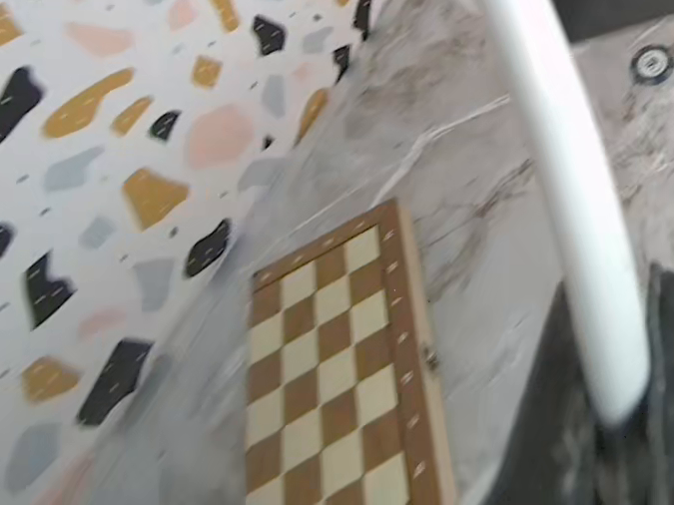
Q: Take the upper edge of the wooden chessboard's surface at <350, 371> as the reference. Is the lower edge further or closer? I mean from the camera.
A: closer
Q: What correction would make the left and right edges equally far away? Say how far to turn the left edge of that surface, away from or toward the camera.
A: turn it 32° toward the camera
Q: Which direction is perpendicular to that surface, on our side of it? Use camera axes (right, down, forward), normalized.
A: (-0.52, -0.44, -0.73)
